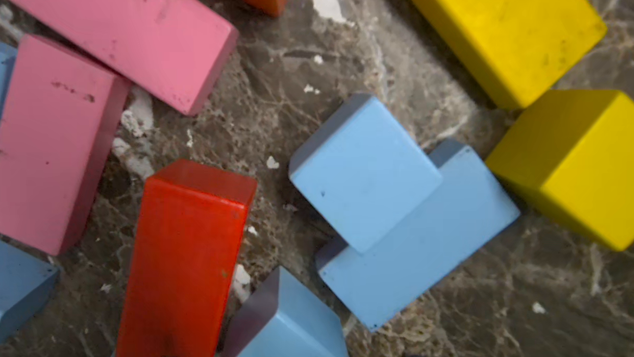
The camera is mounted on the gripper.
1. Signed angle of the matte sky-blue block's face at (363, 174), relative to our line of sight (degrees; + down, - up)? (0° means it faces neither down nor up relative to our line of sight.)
16
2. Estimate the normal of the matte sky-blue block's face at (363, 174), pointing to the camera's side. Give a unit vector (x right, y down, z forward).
x=0.05, y=0.28, z=-0.96
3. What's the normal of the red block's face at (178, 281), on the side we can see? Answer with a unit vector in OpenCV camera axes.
x=0.08, y=0.24, z=-0.97
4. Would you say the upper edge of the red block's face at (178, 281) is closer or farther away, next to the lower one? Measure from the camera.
closer
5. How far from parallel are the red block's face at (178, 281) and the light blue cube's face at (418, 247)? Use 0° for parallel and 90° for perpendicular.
2 degrees
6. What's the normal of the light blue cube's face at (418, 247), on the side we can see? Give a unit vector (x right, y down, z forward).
x=0.04, y=0.24, z=-0.97
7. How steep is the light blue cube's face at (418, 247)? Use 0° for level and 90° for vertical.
2 degrees
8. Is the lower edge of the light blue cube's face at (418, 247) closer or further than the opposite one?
further
